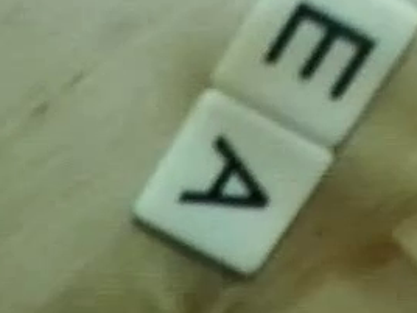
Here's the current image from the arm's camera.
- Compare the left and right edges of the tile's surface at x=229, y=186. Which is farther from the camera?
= The right edge
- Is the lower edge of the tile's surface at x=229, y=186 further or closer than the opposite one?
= Further
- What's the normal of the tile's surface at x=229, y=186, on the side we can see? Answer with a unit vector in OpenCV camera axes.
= [0.15, 0.18, -0.97]
